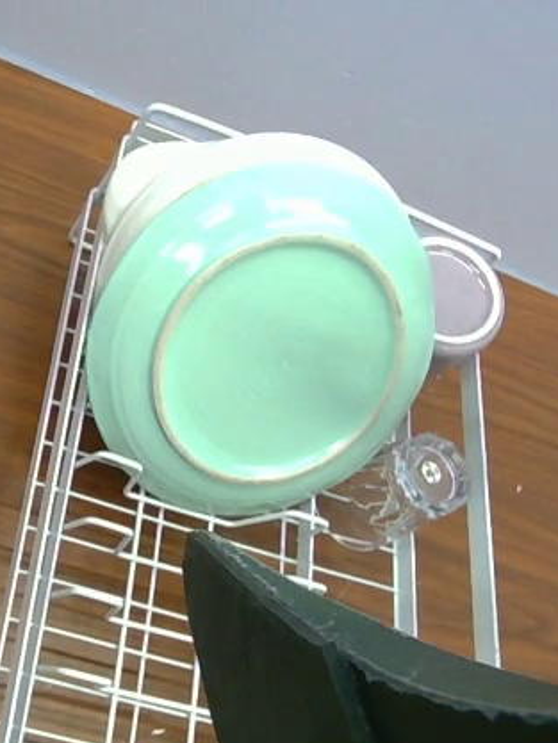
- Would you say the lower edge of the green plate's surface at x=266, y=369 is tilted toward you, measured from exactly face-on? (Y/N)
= N
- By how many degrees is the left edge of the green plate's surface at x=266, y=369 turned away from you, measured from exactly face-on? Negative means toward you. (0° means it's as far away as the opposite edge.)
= -25
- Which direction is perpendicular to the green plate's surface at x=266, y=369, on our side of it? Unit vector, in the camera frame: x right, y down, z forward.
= x=0.42, y=0.27, z=-0.87
